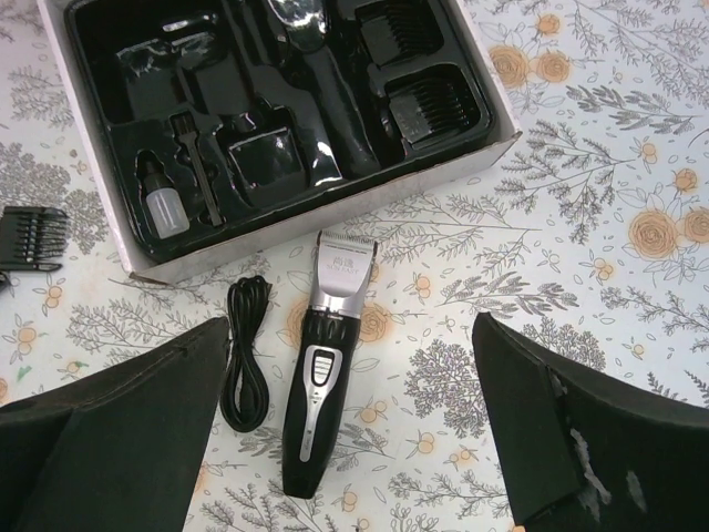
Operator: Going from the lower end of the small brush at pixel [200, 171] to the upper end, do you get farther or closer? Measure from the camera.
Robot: Farther.
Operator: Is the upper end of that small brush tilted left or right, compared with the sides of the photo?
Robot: Left.
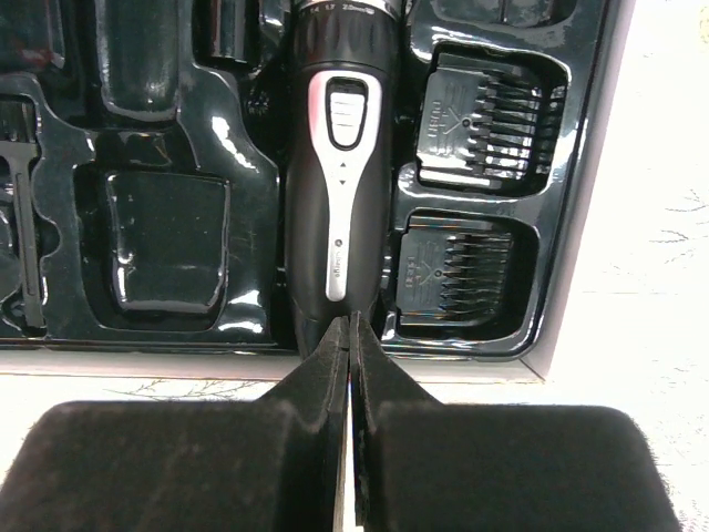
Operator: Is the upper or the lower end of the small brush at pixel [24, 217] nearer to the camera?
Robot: Upper.
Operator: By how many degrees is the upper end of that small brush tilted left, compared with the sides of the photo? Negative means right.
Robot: 5
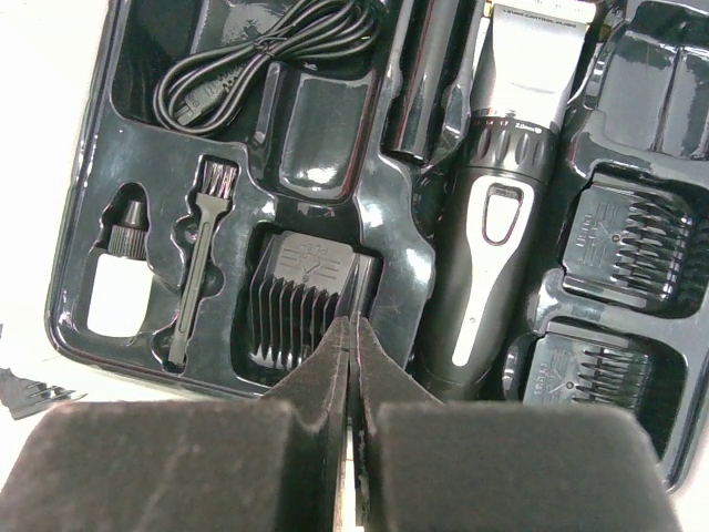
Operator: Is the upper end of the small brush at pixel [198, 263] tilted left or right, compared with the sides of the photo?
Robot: Right.
